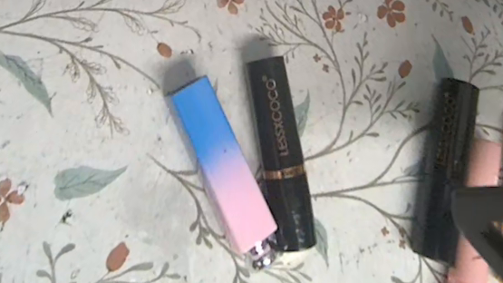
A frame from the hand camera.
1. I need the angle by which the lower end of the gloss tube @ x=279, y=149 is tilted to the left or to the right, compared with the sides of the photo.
to the right by 10 deg
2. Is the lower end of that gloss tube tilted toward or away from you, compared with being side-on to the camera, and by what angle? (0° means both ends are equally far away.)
away from me by 5 deg
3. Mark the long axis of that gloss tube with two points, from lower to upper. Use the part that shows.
x=298, y=250 and x=263, y=58
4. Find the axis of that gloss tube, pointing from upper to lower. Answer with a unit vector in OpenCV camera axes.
[0.18, 0.98, 0.07]
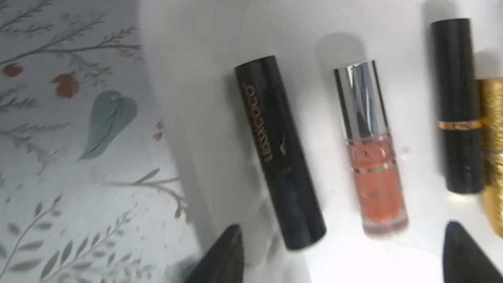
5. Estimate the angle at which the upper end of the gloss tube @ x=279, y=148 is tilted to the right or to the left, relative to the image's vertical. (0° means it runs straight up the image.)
to the left by 15 deg
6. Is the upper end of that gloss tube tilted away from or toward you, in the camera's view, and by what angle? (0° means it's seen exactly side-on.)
toward me by 7 deg
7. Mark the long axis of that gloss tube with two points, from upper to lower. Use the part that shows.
x=255, y=60 and x=306, y=247
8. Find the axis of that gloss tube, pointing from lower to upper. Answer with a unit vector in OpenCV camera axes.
[-0.30, -0.95, -0.08]
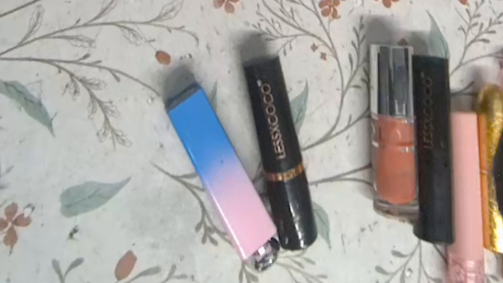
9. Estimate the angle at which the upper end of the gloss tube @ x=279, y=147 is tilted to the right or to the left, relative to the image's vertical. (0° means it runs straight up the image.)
to the left by 12 deg
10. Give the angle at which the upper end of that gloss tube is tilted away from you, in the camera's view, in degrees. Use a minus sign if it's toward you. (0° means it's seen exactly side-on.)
-18
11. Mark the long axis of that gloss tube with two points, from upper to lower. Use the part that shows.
x=261, y=58 and x=300, y=249
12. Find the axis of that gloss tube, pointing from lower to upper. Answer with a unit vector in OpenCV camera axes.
[-0.21, -0.93, -0.28]
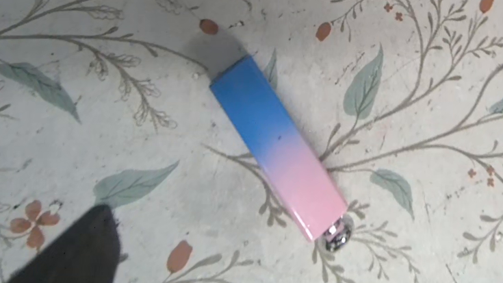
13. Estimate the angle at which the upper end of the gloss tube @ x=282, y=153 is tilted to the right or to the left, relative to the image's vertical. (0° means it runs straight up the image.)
to the left by 33 deg
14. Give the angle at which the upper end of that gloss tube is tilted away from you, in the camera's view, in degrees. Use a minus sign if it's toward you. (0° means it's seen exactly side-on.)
-15
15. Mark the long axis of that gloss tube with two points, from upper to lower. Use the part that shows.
x=227, y=68 and x=342, y=246
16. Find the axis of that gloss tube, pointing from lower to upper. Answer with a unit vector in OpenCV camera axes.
[-0.58, -0.79, -0.19]
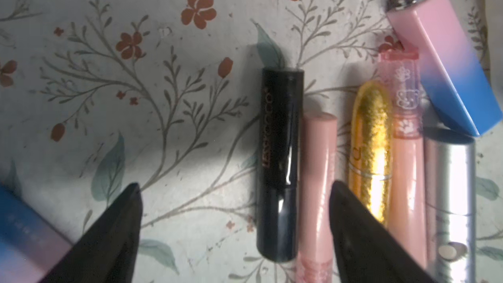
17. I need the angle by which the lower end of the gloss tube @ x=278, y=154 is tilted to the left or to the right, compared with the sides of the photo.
to the left by 1 deg
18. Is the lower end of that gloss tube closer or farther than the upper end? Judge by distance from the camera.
farther
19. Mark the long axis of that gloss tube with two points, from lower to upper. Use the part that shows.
x=276, y=261 and x=279, y=68
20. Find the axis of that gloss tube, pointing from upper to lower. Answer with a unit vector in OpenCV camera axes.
[-0.02, 0.93, 0.37]
